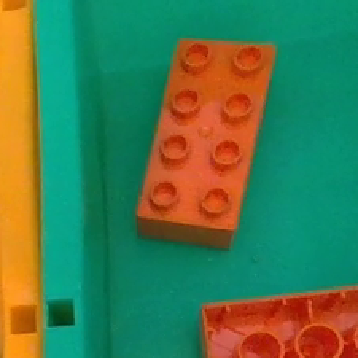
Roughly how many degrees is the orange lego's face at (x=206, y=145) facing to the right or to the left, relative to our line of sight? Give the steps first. Normal (right, down, forward): x=0.02, y=-0.41, z=-0.91
Result: right by 3 deg
